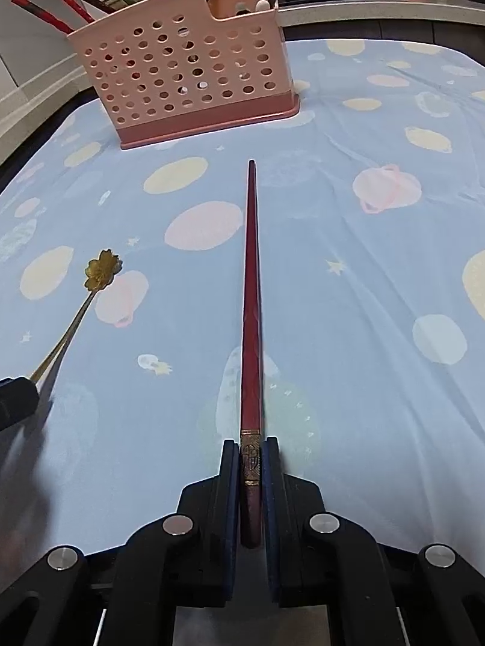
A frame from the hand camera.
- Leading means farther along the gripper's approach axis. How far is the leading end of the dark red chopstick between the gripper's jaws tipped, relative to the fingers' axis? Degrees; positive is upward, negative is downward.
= 41
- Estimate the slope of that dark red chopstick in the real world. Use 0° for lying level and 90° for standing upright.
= 3°
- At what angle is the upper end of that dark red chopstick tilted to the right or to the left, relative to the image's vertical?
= 0°
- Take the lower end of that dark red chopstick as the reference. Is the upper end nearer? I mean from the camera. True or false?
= false
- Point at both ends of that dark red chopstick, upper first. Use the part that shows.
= (251, 160) and (251, 548)
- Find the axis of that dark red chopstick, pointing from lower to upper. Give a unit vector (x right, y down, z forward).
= x=0.02, y=-0.77, z=0.64
